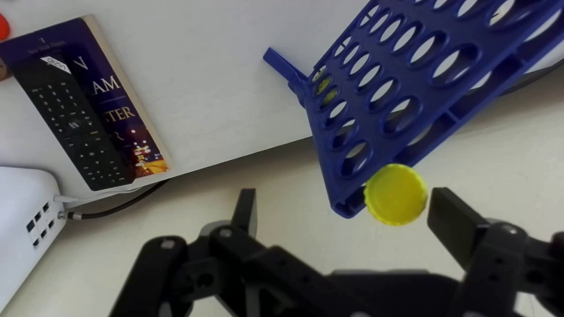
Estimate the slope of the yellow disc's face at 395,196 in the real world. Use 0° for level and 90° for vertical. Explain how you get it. Normal (right, down, forward): (-0.55, -0.10, -0.83)
Up: (0.06, 0.52, -0.85)
Result: 52 degrees
